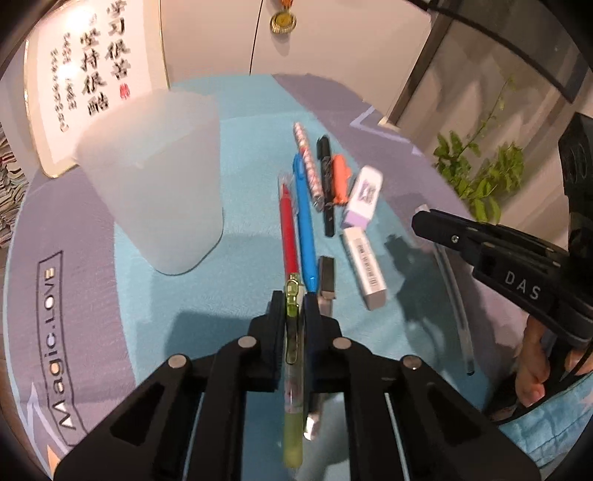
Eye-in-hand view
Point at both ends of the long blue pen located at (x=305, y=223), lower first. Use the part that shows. (x=310, y=294) and (x=298, y=153)
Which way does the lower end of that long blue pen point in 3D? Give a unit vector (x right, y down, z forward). [0.05, 0.86, -0.50]
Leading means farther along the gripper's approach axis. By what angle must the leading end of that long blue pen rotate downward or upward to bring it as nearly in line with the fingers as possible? Turn it 45° downward.
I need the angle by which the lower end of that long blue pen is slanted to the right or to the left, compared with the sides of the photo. 5° to the right.
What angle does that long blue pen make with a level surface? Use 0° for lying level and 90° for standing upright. 1°.
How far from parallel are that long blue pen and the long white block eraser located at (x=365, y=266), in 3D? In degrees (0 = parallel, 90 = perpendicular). 11°.
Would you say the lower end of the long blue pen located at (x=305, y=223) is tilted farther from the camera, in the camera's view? No.
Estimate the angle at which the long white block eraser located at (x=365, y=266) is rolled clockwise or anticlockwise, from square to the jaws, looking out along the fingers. 18° anticlockwise.
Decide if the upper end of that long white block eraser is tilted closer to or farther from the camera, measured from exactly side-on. Farther from the camera.
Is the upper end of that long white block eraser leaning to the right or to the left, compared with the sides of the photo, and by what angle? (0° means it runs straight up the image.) 20° to the left.
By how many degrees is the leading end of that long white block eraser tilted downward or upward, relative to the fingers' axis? 47° upward.
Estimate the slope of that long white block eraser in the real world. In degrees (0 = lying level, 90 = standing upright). 1°.
